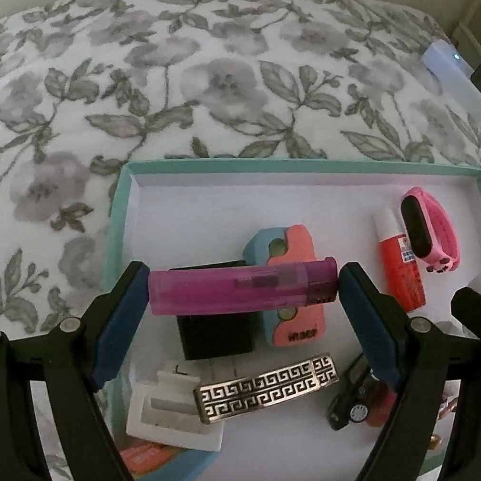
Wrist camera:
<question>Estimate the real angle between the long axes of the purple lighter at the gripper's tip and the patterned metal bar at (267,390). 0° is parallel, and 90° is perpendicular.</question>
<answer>24°</answer>
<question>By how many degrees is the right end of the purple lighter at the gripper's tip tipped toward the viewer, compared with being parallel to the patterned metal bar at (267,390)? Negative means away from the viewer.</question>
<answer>24</answer>
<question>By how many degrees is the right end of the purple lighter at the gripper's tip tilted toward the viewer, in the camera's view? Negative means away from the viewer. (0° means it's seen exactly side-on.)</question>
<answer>1</answer>
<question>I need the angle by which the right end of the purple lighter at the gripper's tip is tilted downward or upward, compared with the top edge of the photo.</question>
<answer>up by 5°</answer>
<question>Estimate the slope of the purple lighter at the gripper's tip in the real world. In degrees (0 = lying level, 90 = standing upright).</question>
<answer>6°</answer>
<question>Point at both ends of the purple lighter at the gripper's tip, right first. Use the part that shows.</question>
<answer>(338,278) and (149,295)</answer>
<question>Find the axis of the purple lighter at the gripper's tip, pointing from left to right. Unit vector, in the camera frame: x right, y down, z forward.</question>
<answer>x=1.00, y=-0.09, z=-0.01</answer>
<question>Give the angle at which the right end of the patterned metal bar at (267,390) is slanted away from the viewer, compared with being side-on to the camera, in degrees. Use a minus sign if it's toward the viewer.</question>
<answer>24</answer>
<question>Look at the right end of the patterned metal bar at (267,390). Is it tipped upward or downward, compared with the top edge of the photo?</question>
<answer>up</answer>
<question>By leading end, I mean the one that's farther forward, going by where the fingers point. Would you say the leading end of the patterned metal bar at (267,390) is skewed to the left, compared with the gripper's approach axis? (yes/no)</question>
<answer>no</answer>
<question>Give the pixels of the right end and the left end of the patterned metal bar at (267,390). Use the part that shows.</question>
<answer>(334,365) and (197,406)</answer>
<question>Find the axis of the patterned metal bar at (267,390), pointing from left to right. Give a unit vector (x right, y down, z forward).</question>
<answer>x=0.92, y=-0.07, z=0.39</answer>
